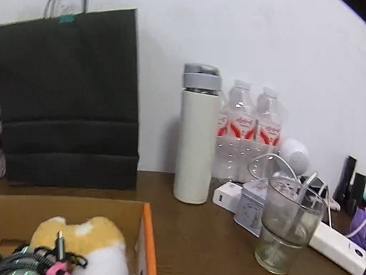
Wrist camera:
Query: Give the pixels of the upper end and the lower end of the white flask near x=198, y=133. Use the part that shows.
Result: x=203, y=64 and x=187, y=203
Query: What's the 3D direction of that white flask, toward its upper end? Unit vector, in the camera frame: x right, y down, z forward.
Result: [0.13, -0.97, -0.21]
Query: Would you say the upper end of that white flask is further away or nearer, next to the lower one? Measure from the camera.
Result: nearer
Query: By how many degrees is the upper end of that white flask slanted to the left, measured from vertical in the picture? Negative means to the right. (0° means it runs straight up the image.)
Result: -6
